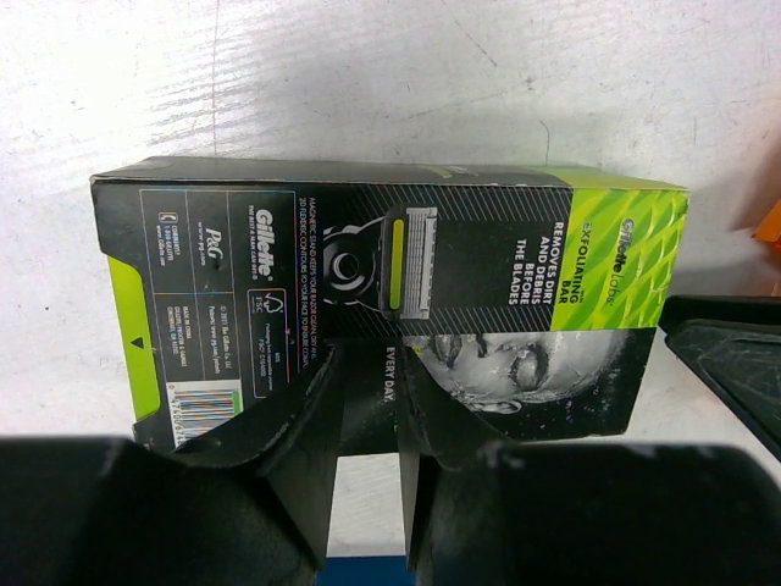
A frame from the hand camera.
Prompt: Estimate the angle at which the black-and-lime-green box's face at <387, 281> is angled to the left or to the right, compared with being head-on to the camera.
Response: To the right by 10°

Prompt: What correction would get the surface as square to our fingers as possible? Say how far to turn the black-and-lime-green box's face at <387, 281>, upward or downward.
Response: Turn it downward by 30°

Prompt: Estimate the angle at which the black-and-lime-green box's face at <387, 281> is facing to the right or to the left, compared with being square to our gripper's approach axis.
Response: To the right by 12°

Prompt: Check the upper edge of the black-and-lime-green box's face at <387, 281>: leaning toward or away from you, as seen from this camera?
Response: Toward me

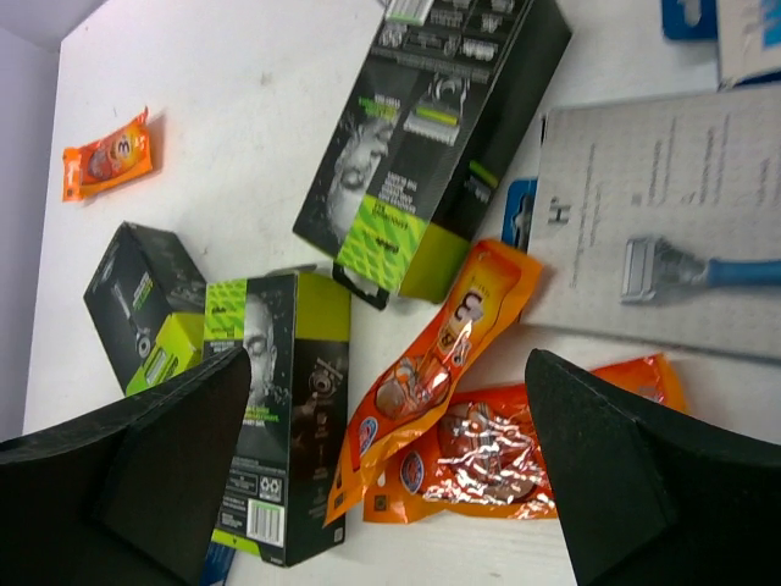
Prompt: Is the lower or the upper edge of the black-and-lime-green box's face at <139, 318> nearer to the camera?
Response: The lower edge

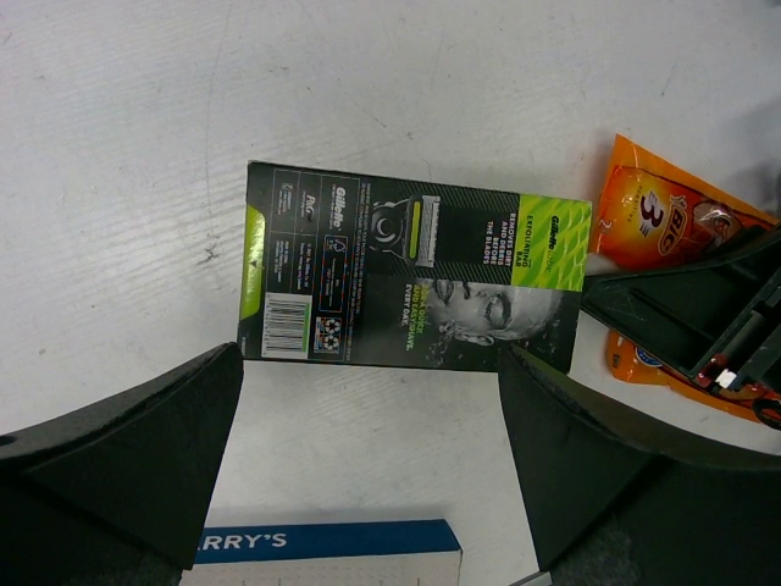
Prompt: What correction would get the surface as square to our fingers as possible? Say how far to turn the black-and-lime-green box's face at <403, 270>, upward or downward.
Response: Turn it downward by 44°

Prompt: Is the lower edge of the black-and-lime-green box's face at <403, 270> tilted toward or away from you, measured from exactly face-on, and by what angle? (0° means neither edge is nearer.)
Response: Away from me by 4°

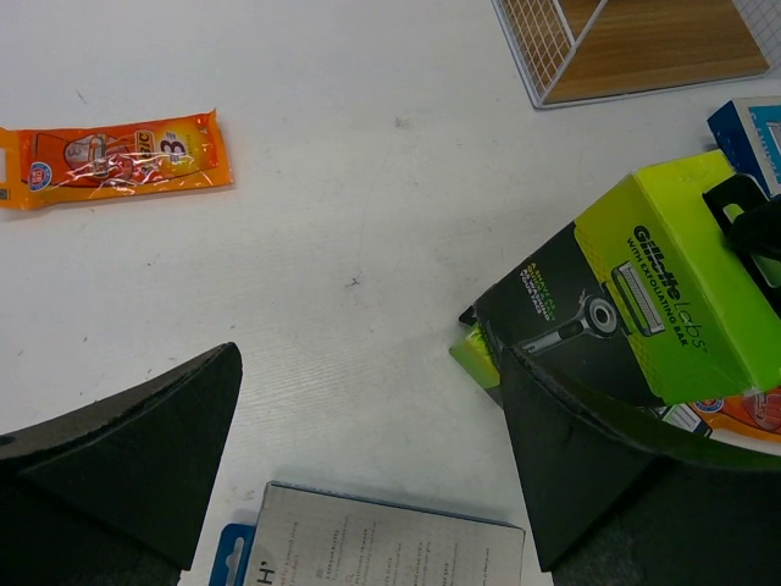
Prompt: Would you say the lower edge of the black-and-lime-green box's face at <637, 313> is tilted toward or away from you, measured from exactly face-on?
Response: Away from me

